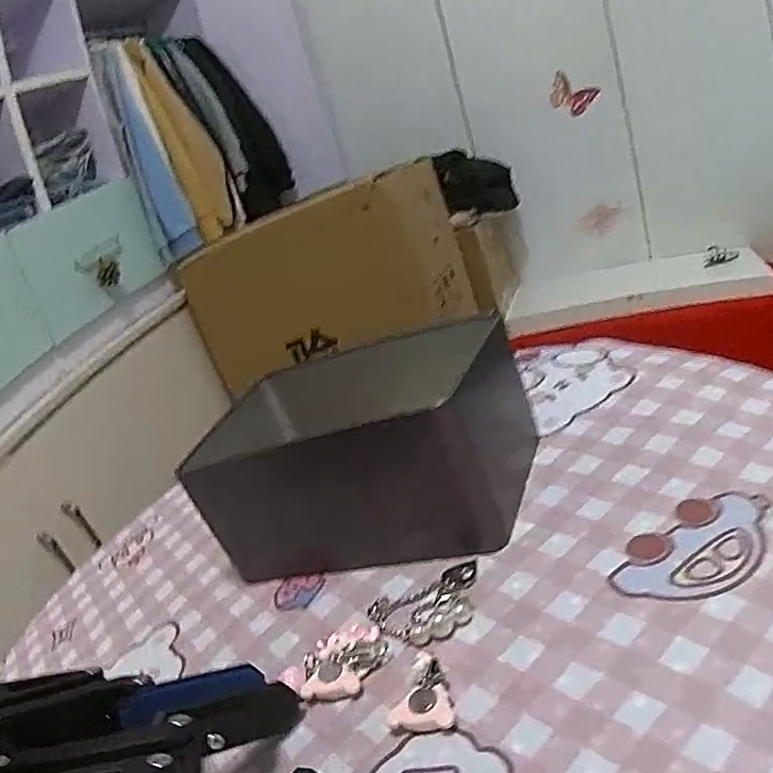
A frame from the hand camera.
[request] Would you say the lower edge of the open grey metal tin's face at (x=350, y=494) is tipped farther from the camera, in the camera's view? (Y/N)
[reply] Y
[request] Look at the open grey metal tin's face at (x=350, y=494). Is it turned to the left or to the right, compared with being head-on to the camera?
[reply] to the left
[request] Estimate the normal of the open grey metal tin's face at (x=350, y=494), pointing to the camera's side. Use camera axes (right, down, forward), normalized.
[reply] (-0.33, 0.46, -0.83)
